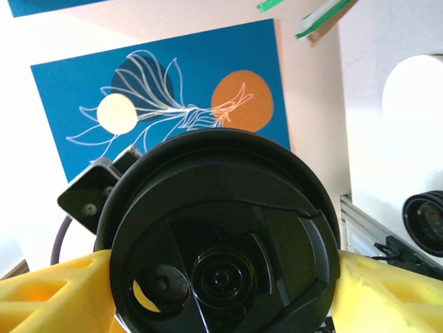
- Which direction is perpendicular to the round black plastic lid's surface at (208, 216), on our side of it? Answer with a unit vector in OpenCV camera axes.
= [0.01, 0.13, -0.99]
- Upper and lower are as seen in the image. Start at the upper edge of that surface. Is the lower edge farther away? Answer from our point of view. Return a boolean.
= true
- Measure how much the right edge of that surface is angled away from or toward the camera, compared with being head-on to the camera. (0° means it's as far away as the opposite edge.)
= 2 degrees toward
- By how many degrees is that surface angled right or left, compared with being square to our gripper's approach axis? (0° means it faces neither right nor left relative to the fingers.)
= 1 degree right
